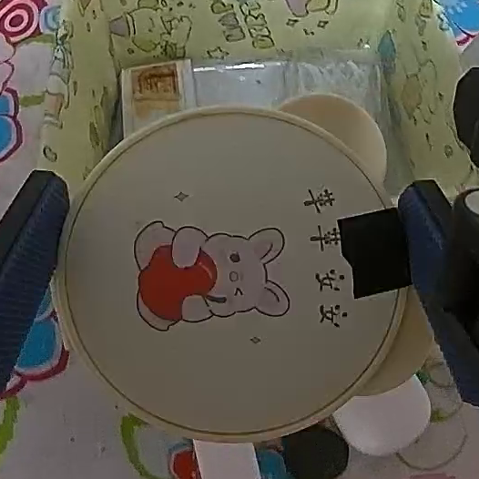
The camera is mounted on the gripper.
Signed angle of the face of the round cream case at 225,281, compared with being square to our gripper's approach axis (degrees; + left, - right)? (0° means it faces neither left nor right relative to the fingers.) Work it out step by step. Normal (right, down, forward): [0.01, -0.03, -1.00]
Fingers: [-0.03, -0.59, 0.80]
Result: 2
